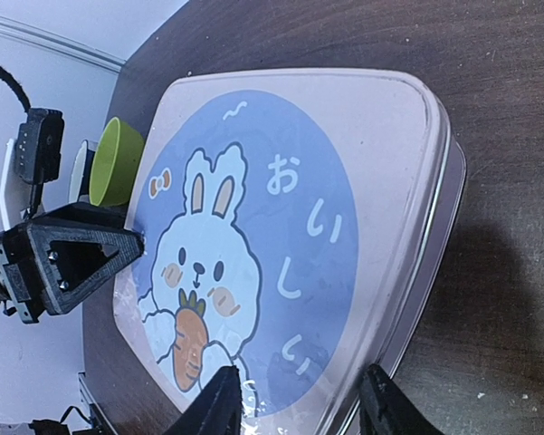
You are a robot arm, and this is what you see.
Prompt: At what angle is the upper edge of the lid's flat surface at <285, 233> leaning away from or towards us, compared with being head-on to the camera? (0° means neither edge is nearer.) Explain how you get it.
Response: Normal (right, down, forward): (-0.65, -0.11, -0.75)
Result: away by 5 deg

